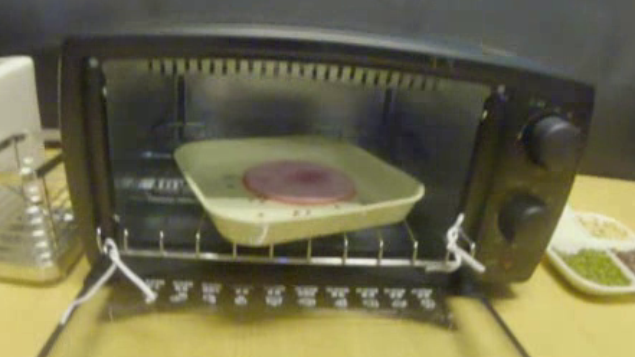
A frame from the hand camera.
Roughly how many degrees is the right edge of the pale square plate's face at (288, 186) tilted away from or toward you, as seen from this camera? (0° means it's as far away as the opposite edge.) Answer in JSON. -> {"direction": "away", "degrees": 2}
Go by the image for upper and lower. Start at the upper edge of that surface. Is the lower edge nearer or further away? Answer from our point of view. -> nearer
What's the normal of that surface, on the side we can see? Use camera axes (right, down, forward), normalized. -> [0.05, -0.87, -0.49]
